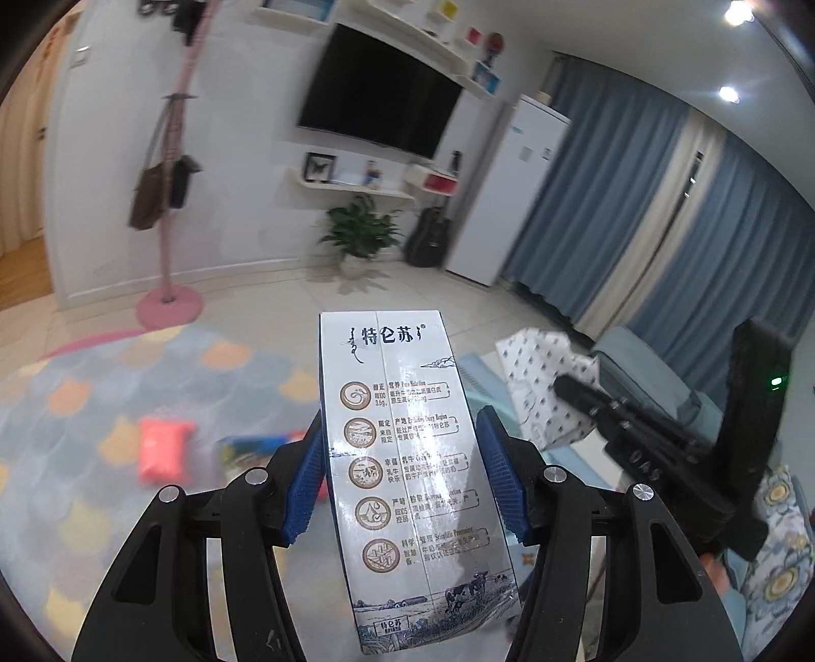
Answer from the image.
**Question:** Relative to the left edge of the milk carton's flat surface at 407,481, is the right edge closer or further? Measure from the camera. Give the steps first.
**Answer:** Normal (right, down, forward): x=0.22, y=-0.56, z=-0.80
Result: further

